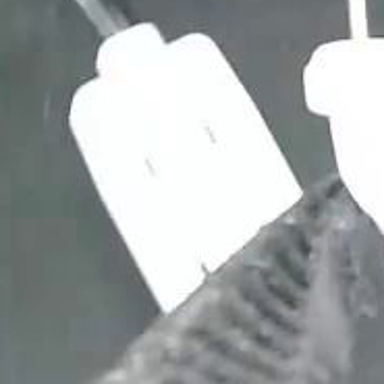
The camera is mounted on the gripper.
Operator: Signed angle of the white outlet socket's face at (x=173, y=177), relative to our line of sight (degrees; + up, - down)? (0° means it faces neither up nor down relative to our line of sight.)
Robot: 2
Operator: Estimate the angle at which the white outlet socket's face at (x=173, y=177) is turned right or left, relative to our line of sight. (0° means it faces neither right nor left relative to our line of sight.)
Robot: Left by 1 degree
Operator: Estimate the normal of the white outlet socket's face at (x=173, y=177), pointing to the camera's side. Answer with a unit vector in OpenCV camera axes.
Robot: x=0.00, y=-0.01, z=-1.00
